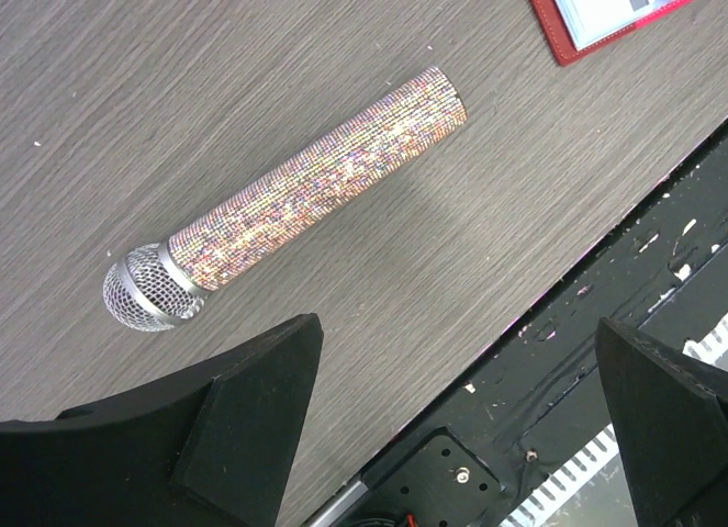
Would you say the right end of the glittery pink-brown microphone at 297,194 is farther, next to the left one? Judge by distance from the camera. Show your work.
Ends: right 453,86; left 118,320
Axis, left to right (right, down, forward): (0.80, -0.58, -0.11)
Result: no

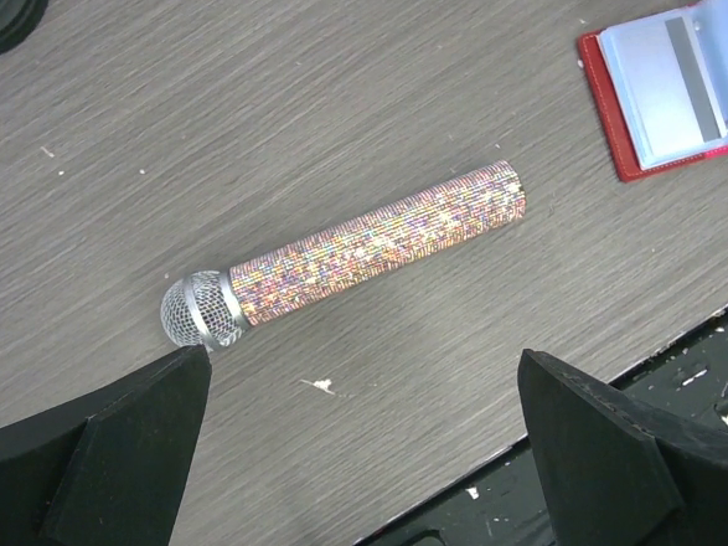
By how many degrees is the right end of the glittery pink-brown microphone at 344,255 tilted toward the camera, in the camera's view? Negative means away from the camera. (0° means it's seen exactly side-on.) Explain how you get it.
Ends: right 519,180; left 166,332
Axis, left to right (right, down, forward): (0.92, -0.39, 0.04)
Result: -1

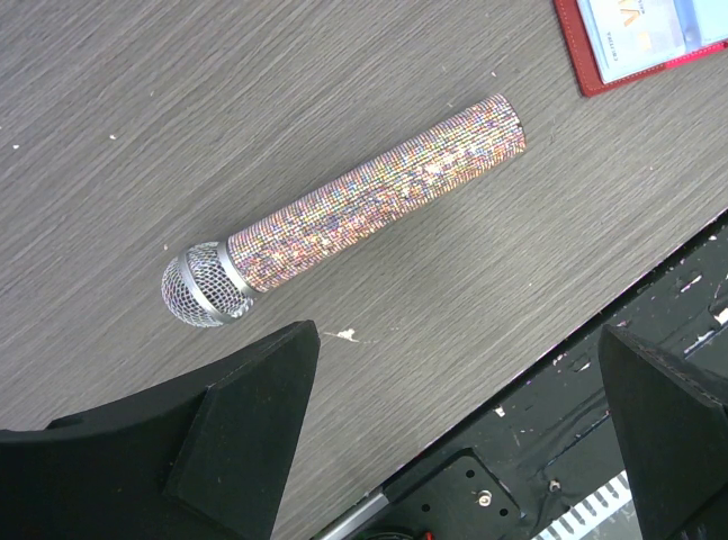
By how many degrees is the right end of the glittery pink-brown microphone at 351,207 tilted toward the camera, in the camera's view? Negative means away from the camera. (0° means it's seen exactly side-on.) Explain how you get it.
Ends: right 517,116; left 169,308
Axis, left to right (right, down, forward): (0.86, -0.49, -0.12)
Result: 6

